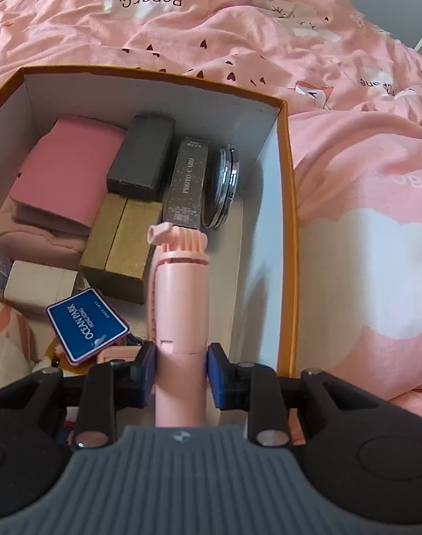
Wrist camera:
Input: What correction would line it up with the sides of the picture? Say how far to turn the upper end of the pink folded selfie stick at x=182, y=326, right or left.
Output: 0 degrees
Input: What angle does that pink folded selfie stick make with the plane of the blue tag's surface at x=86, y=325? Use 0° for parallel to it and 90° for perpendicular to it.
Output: 37 degrees
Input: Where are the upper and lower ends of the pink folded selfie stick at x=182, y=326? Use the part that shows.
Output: x=182, y=224 and x=181, y=427
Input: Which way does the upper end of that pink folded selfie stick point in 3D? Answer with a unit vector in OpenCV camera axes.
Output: [0.00, -0.99, 0.15]
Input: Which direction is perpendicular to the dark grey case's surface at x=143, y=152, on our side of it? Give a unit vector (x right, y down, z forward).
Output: [0.15, -0.33, -0.93]
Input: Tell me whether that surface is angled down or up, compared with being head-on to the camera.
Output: up
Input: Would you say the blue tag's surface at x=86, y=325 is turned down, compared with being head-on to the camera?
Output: nope
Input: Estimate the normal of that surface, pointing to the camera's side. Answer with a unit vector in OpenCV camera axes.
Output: [0.05, -0.71, -0.70]
